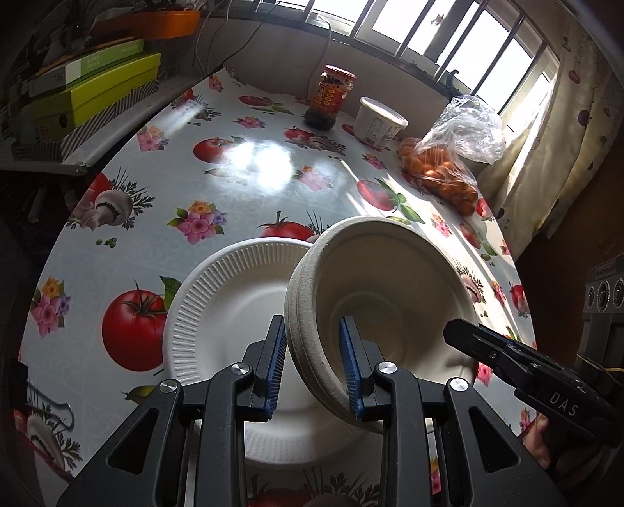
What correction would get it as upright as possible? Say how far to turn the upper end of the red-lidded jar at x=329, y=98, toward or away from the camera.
0 degrees

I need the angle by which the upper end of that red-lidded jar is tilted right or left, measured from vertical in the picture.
Right by 24 degrees

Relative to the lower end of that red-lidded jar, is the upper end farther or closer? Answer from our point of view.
Closer

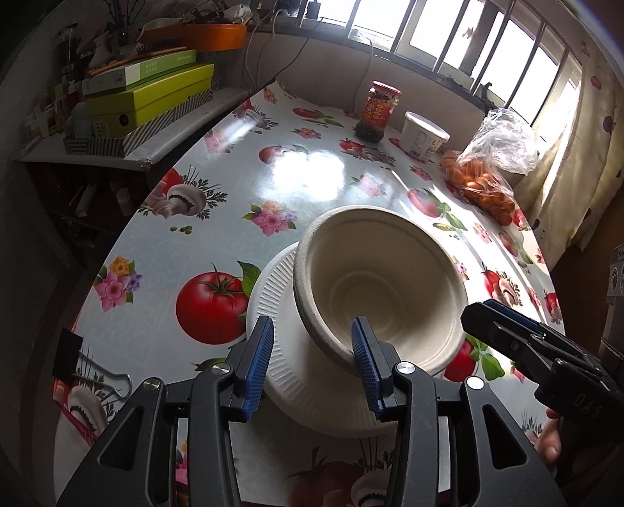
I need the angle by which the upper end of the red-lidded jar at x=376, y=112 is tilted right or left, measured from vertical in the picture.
Right by 21 degrees

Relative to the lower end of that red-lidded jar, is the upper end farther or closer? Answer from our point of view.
Closer

